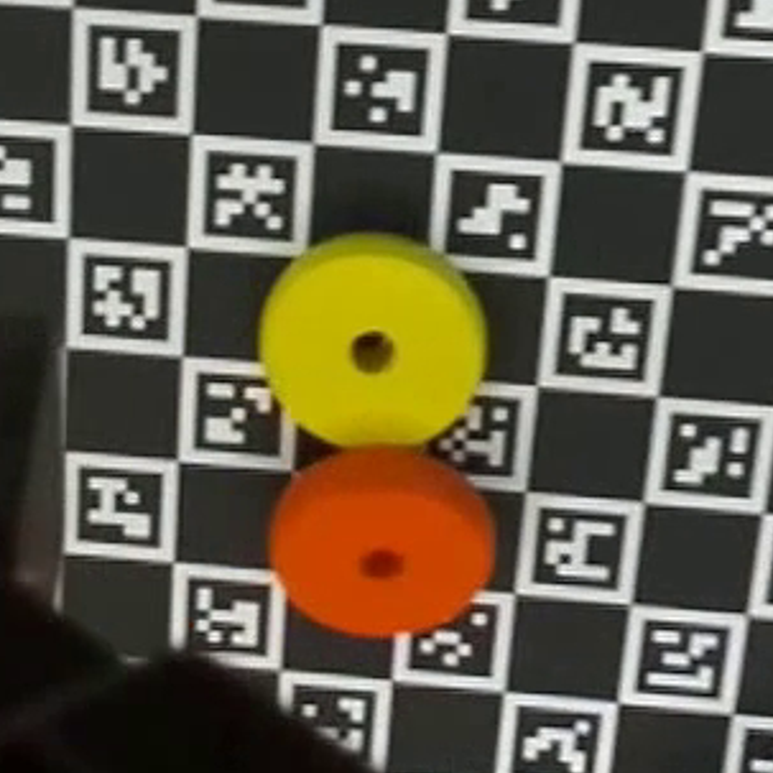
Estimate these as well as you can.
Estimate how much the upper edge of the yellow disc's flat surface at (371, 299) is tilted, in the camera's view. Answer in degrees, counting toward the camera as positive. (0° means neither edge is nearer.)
21
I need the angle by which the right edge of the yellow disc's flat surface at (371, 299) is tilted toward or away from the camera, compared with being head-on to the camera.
3 deg toward
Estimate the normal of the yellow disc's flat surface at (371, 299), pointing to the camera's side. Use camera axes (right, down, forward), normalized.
x=-0.05, y=0.40, z=-0.91
